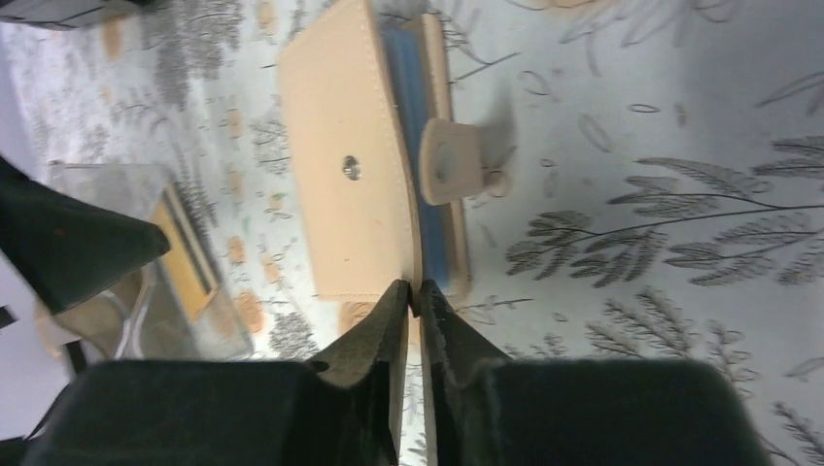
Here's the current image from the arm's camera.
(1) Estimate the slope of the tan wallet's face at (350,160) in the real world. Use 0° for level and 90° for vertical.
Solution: 7°
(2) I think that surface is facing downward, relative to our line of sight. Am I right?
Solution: yes
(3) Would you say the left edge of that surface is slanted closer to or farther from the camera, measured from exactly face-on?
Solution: farther
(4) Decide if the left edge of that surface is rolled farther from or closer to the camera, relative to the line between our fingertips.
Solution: farther
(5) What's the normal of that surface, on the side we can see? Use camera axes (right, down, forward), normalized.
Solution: [-0.70, 0.22, -0.68]
